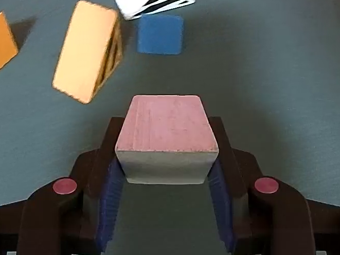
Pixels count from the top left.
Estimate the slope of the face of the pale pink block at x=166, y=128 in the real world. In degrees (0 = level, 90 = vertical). 30 deg
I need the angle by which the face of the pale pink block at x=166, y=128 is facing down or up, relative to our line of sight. up by 59 deg
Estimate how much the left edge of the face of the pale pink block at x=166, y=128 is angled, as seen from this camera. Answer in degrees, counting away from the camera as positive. -4
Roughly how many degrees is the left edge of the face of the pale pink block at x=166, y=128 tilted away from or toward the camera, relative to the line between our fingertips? toward by 2 deg
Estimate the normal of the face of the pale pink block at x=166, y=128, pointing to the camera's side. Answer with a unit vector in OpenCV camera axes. [0.04, -0.86, -0.52]
